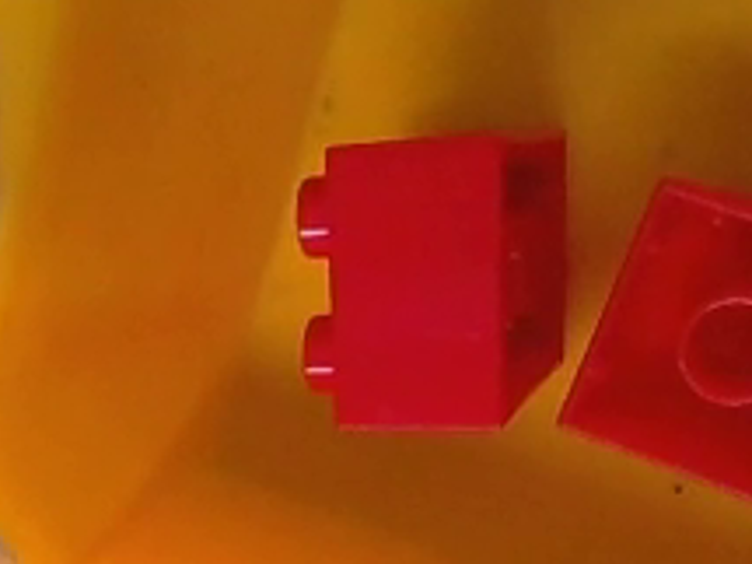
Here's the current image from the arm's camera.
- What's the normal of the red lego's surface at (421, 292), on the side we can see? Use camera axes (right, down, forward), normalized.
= x=-0.26, y=0.08, z=-0.96
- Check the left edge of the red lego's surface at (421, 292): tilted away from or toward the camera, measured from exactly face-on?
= away from the camera
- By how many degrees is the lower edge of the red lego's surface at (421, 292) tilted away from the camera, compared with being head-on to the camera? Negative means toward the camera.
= 5
